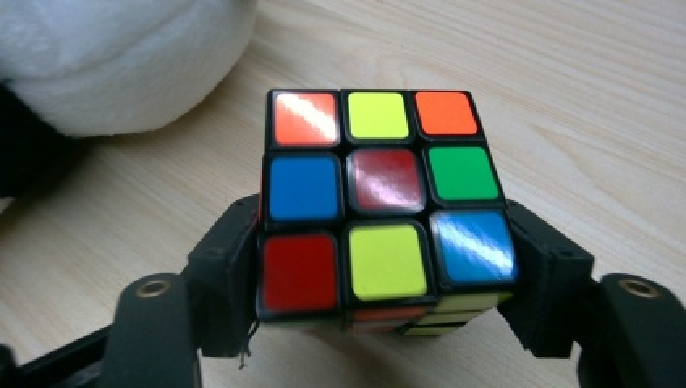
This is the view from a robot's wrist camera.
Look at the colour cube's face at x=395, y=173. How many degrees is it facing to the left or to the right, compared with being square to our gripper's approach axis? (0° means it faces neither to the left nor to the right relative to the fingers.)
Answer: 4° right
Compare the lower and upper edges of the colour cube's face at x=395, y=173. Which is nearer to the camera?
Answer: lower
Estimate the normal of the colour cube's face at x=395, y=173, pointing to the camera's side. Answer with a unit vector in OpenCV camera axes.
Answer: (0.05, -0.44, -0.90)
